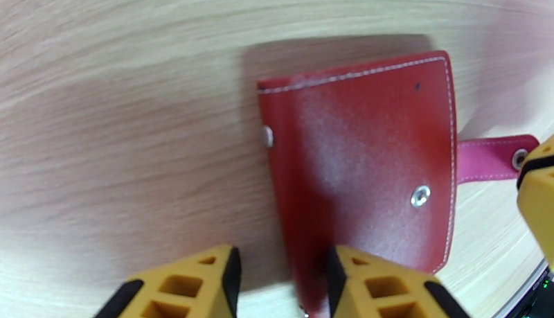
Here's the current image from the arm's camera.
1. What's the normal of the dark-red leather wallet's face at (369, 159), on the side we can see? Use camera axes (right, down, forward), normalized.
(0.26, 0.25, -0.93)
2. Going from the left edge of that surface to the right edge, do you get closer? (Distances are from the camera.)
Nope.
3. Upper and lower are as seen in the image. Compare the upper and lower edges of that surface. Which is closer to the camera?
Upper.
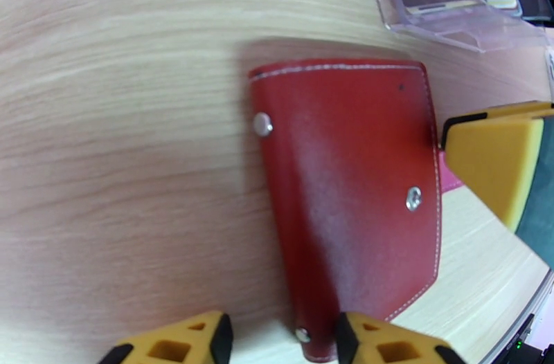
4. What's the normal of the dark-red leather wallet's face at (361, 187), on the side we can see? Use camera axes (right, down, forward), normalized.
(0.42, 0.08, -0.90)
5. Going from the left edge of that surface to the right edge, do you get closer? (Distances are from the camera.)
Nope.
